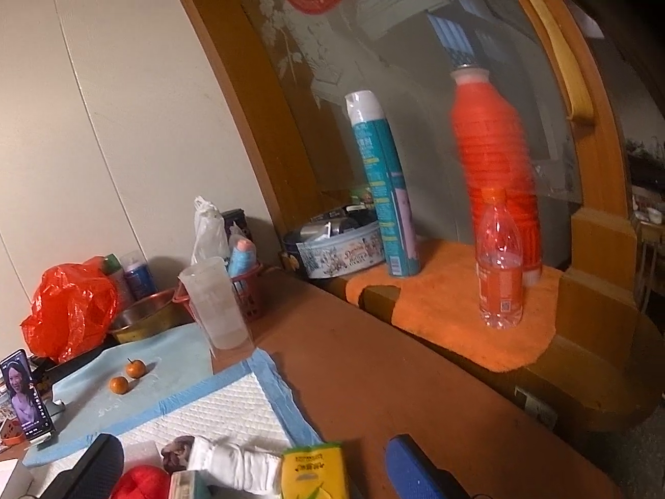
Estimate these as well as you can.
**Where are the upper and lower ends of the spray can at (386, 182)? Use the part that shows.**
(358, 90) and (403, 277)

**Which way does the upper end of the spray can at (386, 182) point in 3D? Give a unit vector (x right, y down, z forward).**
[-0.22, -0.93, -0.29]

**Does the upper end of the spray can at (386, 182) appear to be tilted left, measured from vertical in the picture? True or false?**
true

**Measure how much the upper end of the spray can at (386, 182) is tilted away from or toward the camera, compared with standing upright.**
1° toward the camera

